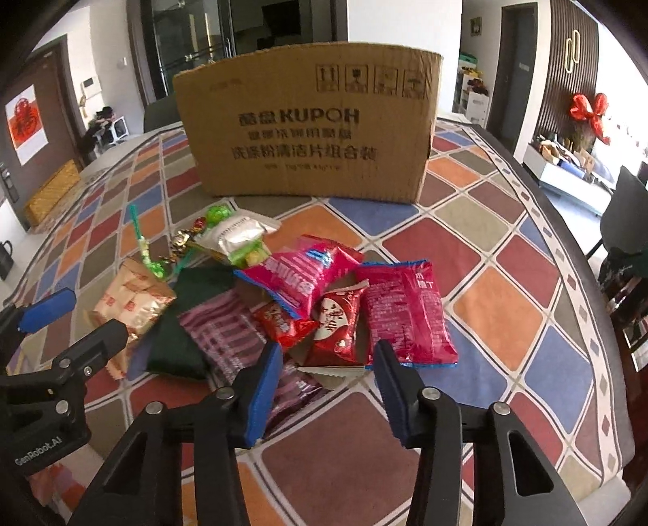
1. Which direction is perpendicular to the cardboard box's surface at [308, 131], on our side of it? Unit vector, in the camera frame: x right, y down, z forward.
(-0.16, 0.77, -0.61)
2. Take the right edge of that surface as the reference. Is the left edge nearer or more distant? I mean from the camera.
More distant.
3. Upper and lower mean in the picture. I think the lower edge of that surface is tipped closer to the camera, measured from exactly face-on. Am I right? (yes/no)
No.
